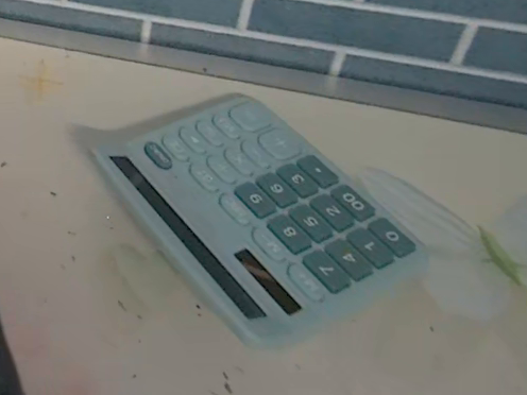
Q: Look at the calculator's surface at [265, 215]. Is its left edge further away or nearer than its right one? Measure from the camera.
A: Nearer.
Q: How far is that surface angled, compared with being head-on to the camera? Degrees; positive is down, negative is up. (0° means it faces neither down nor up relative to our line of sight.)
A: -41
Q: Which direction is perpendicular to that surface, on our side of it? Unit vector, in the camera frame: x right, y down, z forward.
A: x=0.33, y=-0.63, z=-0.70
